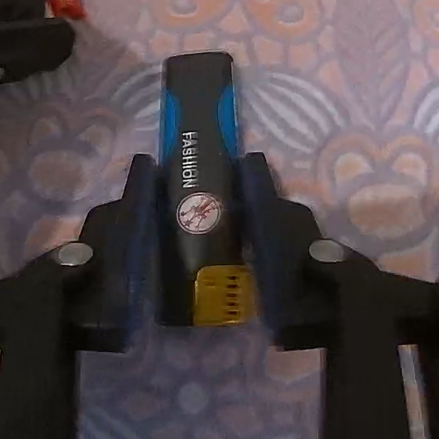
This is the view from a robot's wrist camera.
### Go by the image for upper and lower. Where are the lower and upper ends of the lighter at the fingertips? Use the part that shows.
<207, 327> and <193, 52>

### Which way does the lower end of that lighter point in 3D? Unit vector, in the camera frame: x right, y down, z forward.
(0.06, 0.97, -0.21)

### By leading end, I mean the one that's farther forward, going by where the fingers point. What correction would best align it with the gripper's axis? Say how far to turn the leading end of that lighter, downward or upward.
turn it 41° downward

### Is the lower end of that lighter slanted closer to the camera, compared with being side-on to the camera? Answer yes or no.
yes

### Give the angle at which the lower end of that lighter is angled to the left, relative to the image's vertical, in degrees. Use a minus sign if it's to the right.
-3

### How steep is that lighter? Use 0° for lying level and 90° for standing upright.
1°

